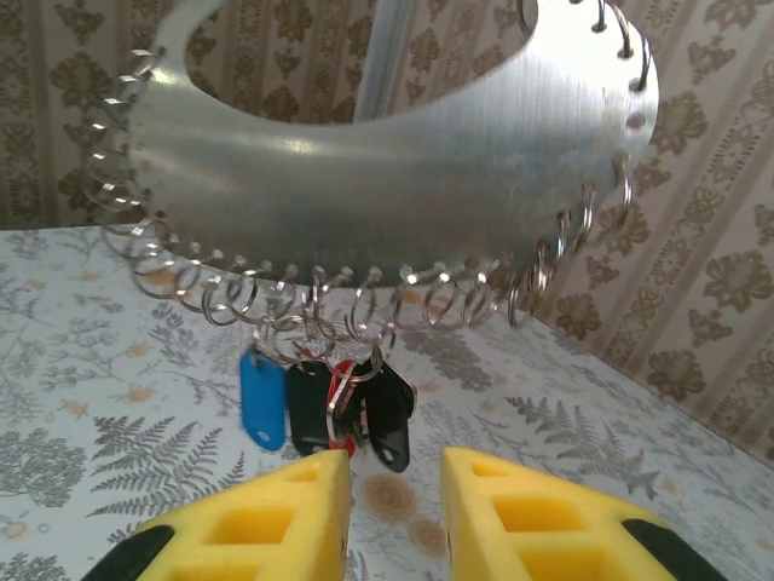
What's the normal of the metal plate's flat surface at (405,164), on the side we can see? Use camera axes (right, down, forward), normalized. (-0.32, 0.09, -0.94)
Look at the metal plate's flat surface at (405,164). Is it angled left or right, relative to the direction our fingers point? Left.
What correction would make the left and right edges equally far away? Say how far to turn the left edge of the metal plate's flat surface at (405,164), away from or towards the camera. Turn it 17° towards the camera.
